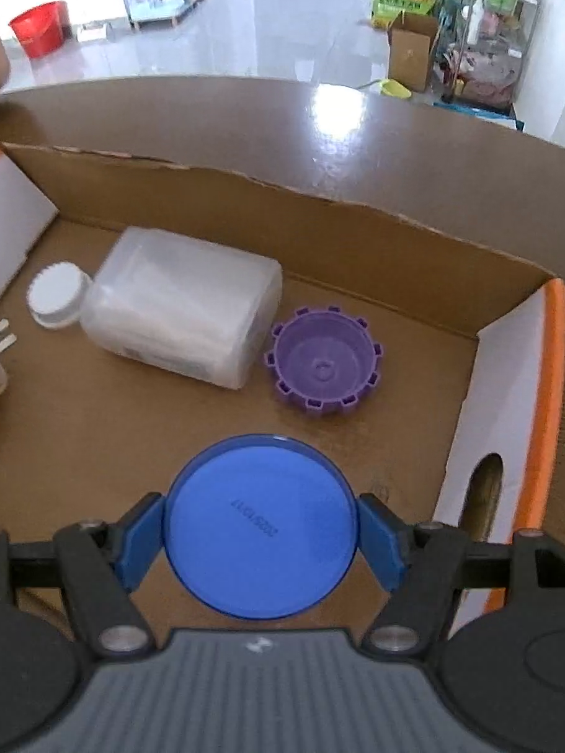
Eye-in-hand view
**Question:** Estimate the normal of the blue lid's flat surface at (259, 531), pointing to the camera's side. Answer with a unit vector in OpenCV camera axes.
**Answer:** (0.05, -0.38, -0.92)

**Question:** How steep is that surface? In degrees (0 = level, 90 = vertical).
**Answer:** 4°

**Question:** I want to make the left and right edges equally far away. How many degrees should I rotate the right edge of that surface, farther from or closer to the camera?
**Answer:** 0°

